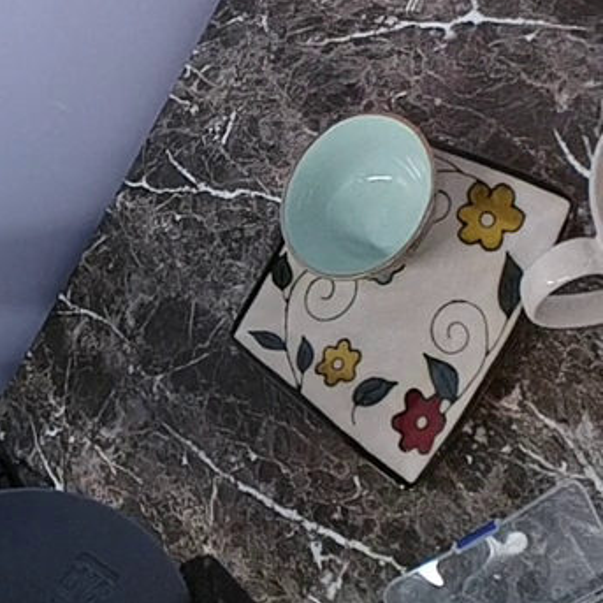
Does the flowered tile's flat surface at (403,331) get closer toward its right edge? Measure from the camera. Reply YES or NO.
YES

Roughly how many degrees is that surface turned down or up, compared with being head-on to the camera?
19 deg up

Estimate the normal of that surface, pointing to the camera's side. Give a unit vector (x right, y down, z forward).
(-0.52, -0.34, -0.78)

